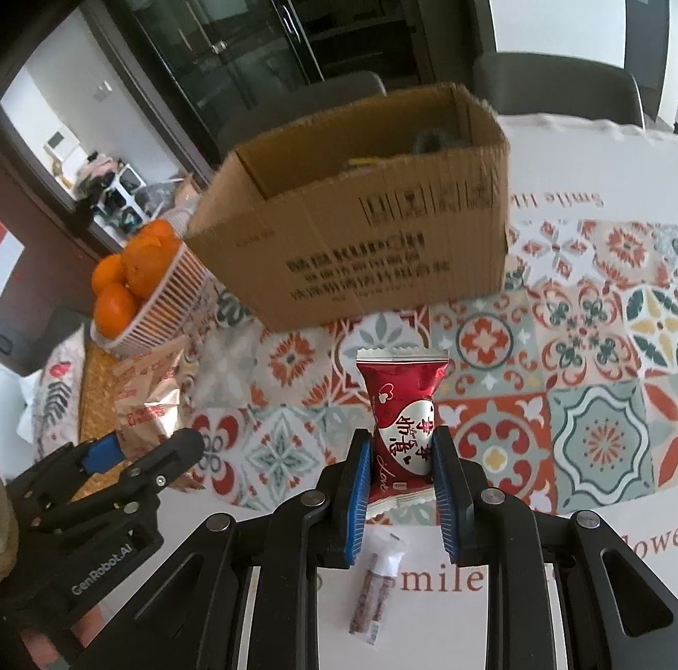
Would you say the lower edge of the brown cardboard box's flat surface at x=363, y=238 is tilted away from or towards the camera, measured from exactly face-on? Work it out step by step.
Normal (right, down, forward): [-0.03, 0.88, -0.47]
Result: Away from the camera.
